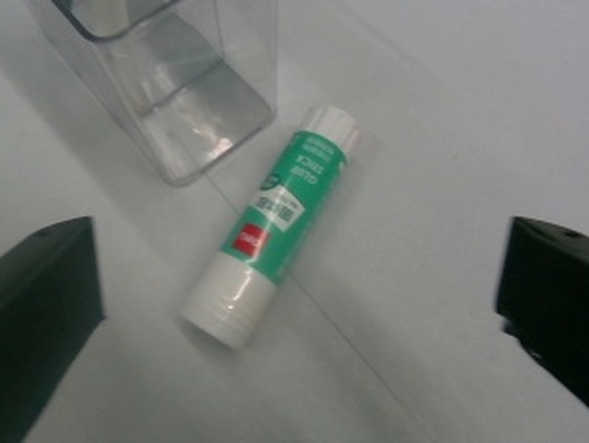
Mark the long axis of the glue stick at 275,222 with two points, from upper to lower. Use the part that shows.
339,108 and 211,336

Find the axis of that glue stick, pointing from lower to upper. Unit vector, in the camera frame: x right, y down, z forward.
(0.46, -0.84, 0.31)

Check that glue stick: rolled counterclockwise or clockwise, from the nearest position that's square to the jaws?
CW

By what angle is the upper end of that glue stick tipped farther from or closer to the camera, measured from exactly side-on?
18° farther

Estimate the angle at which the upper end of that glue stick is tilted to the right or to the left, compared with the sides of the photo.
29° right

